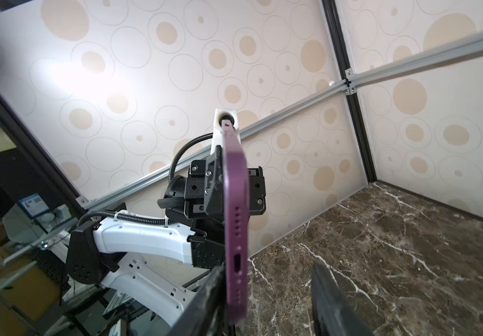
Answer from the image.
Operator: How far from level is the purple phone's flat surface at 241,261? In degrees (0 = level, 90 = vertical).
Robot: 89 degrees
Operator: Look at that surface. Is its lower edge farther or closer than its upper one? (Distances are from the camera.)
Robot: farther
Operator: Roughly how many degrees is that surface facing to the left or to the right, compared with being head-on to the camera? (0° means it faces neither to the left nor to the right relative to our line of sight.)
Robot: 4 degrees to the left
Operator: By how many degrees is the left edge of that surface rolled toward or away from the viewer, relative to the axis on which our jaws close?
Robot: 3 degrees toward the viewer
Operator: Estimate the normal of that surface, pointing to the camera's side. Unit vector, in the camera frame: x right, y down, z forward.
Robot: [-0.08, 0.29, -0.95]
